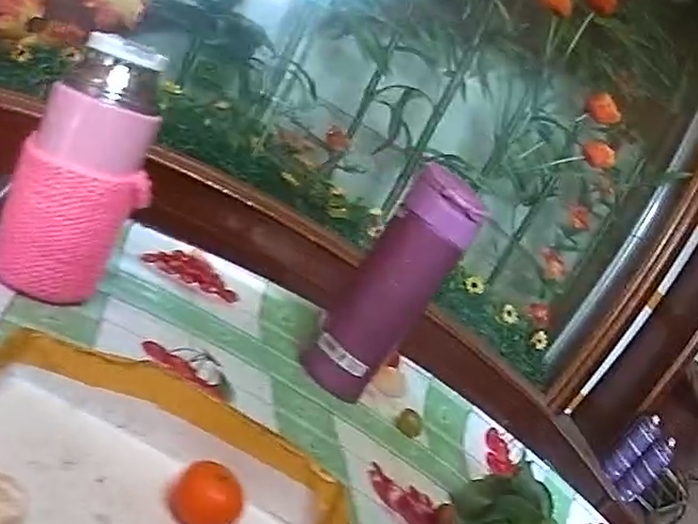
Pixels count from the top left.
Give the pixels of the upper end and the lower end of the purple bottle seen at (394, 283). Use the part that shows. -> (458, 177) and (324, 388)
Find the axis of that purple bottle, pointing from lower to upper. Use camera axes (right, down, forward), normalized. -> x=0.53, y=-0.83, z=-0.17
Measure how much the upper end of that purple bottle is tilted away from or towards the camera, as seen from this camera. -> 9 degrees towards
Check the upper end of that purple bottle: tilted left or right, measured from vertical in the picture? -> right
